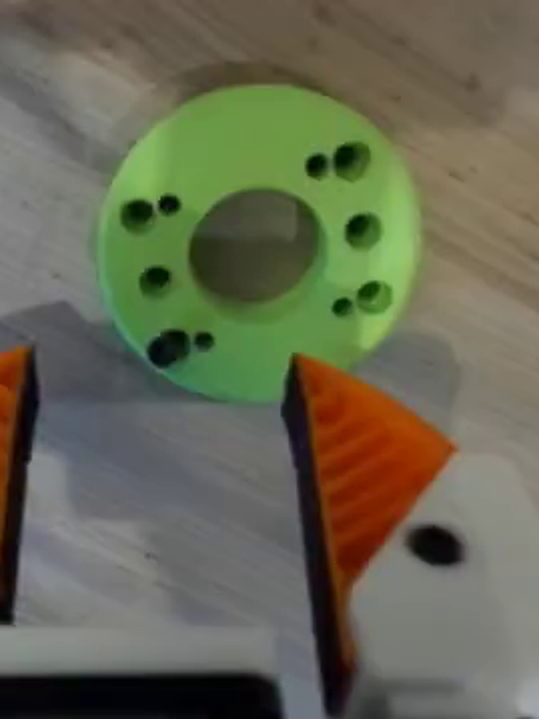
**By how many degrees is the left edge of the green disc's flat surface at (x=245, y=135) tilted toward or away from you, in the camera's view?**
toward by 5°

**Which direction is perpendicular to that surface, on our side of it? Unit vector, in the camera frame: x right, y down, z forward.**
x=0.12, y=0.38, z=-0.92

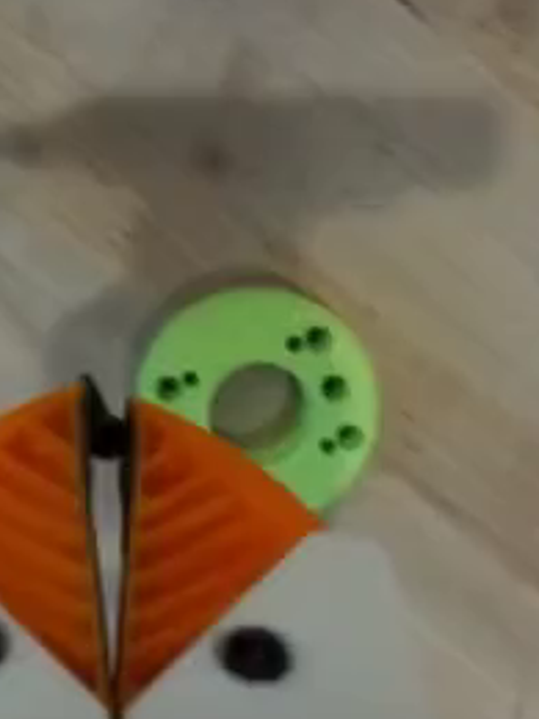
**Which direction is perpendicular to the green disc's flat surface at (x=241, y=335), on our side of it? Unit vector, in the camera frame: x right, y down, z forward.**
x=0.16, y=0.21, z=-0.97

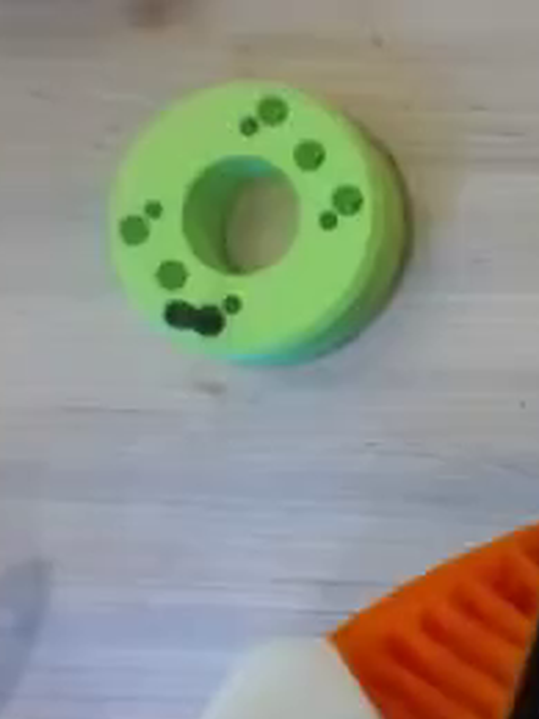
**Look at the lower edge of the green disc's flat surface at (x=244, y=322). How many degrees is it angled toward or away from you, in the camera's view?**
toward by 11°

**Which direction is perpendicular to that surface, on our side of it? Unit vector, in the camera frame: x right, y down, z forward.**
x=-0.50, y=-0.14, z=-0.85

